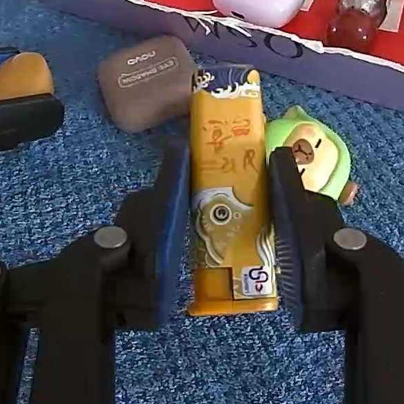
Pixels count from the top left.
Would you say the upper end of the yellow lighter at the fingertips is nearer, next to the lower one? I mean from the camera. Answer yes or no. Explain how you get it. Ends: upper (225, 64); lower (237, 315)
Axis, lower to upper (right, down, forward): [-0.02, -0.98, 0.19]
Result: no
